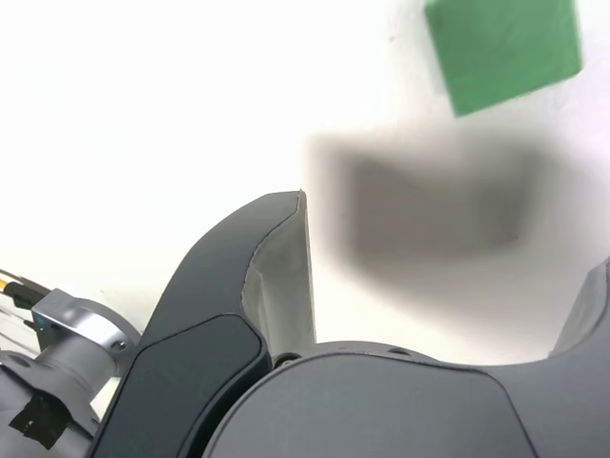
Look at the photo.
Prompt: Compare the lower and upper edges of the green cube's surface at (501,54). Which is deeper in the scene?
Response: the lower edge

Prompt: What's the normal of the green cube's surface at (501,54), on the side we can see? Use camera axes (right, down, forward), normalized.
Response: x=-0.26, y=0.53, z=-0.81

